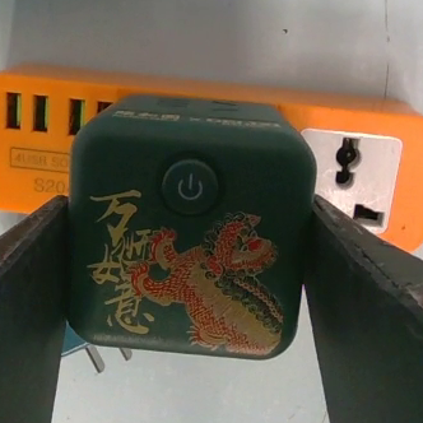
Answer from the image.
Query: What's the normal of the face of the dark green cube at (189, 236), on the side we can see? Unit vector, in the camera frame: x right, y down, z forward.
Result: (0.03, 0.27, -0.96)
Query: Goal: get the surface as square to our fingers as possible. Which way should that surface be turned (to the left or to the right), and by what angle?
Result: turn it 1 degree right
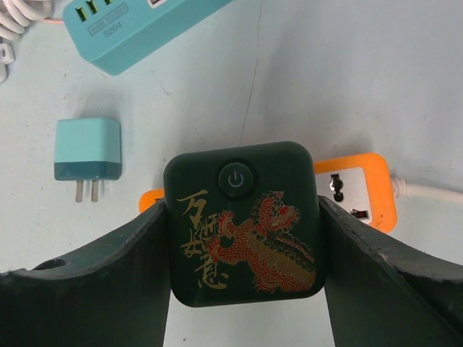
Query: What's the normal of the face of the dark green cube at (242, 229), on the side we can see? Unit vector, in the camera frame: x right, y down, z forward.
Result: (-0.10, -0.19, -0.98)
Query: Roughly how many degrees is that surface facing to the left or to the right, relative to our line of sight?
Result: 4 degrees left
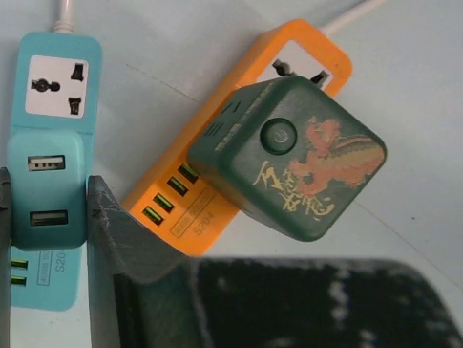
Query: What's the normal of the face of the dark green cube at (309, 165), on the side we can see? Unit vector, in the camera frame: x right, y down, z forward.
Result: (0.33, 0.09, -0.94)
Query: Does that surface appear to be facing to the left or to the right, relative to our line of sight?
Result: right
